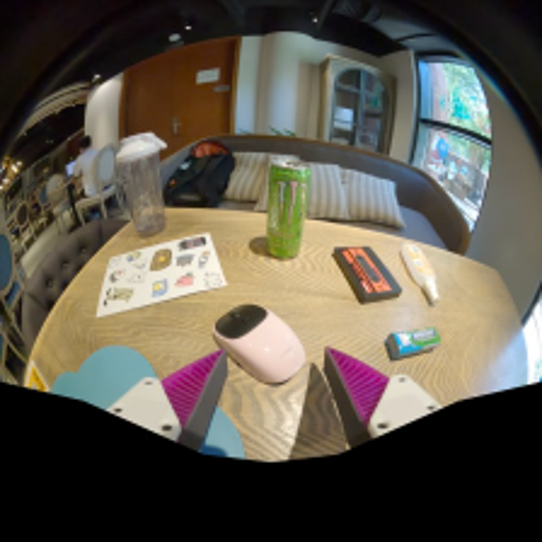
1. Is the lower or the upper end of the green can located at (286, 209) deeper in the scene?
lower
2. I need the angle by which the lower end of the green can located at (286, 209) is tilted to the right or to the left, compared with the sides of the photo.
left by 5 degrees
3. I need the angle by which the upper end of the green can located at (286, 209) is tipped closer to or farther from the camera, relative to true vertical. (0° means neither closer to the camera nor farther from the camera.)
0 degrees
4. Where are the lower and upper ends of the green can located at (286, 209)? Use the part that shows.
(282, 257) and (291, 161)
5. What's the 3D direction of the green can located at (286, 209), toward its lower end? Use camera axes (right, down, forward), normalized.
[-0.05, 0.76, 0.65]
